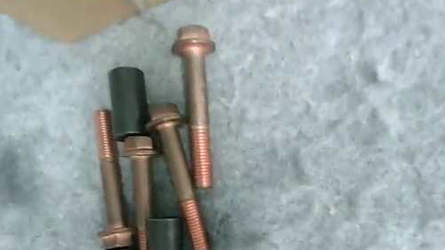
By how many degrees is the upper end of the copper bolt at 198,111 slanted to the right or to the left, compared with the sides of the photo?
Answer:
5 degrees to the left.
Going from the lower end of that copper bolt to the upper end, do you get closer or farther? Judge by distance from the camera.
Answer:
Farther.
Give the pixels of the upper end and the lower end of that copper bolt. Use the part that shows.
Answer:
191,25 and 204,188
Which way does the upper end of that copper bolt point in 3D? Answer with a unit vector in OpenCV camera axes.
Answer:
x=-0.07, y=-0.99, z=0.13
